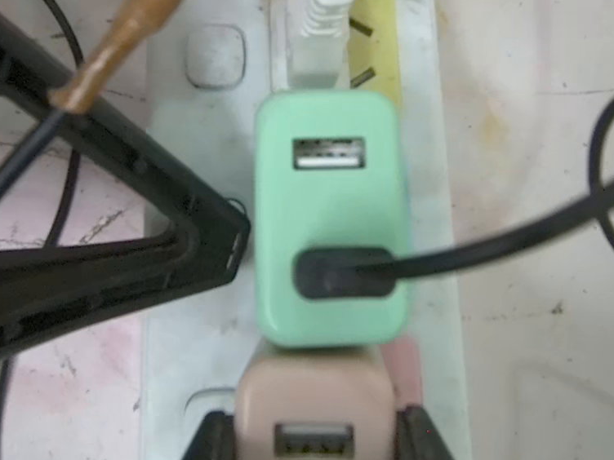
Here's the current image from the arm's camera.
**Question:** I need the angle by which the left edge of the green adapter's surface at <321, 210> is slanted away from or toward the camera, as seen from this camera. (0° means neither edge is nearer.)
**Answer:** away by 1°

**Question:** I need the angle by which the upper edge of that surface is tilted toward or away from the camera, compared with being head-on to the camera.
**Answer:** away by 5°

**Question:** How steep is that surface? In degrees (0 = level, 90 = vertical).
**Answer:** 5°

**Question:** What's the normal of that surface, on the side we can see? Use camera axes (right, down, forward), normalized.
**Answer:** x=-0.04, y=-0.06, z=-1.00

